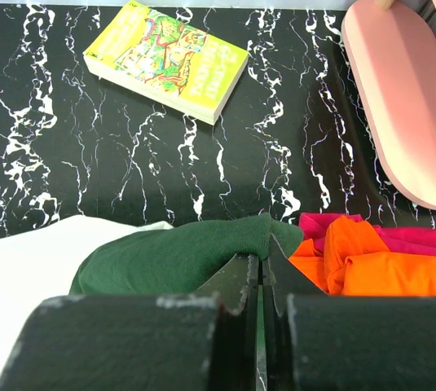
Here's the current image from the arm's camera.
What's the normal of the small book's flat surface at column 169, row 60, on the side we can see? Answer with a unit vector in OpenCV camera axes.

(0.03, -0.34, -0.94)

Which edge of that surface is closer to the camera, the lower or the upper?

Lower

